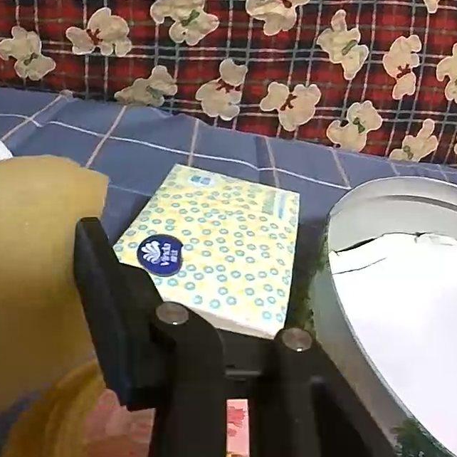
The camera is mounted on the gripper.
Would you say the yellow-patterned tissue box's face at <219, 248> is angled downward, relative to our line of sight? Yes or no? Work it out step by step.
Normal (right, down, forward): x=0.23, y=-0.80, z=-0.55
Result: No
